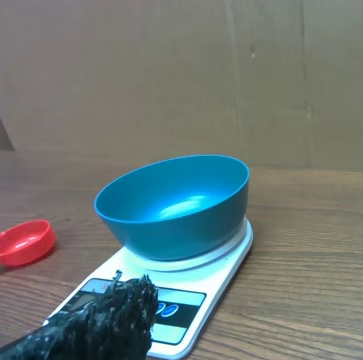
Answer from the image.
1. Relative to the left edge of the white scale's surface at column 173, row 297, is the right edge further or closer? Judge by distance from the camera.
Closer.
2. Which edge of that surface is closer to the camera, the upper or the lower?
The lower edge.
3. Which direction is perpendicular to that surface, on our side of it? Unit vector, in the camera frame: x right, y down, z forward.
(-0.25, -0.86, -0.45)
